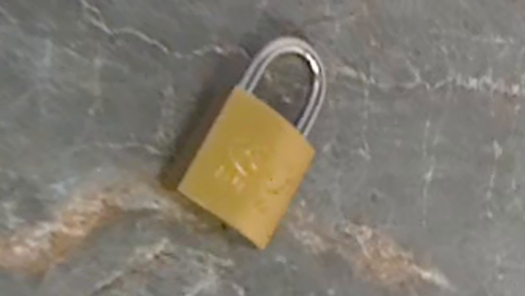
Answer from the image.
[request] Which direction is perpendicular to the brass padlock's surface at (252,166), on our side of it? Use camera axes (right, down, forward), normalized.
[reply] (0.46, 0.08, -0.88)
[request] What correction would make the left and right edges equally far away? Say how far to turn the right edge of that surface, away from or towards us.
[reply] turn it towards us by 27°
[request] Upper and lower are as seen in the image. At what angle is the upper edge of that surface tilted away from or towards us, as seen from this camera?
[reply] towards us by 6°
